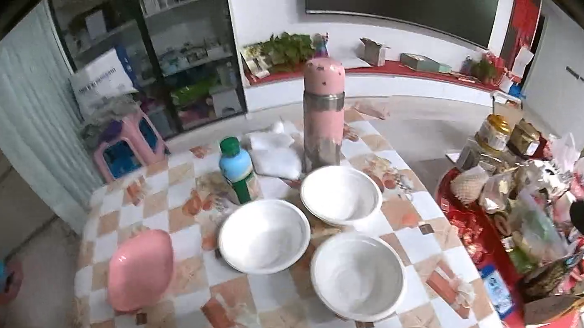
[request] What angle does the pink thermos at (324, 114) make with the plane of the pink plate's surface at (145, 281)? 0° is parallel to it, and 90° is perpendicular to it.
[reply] 88°
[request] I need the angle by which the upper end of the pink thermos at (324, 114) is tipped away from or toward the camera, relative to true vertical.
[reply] Away by 1°
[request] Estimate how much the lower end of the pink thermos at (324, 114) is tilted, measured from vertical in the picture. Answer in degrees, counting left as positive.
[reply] 2
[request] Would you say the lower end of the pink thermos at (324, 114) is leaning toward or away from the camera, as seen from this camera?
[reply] Away
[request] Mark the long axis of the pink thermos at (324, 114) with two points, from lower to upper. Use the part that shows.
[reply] (322, 172) and (325, 57)
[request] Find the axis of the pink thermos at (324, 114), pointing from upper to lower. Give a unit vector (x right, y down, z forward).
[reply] x=0.05, y=0.78, z=0.62
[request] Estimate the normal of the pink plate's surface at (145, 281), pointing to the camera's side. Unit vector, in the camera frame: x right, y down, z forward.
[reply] x=-0.03, y=-0.76, z=-0.65
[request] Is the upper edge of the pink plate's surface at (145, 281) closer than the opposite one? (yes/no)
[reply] No
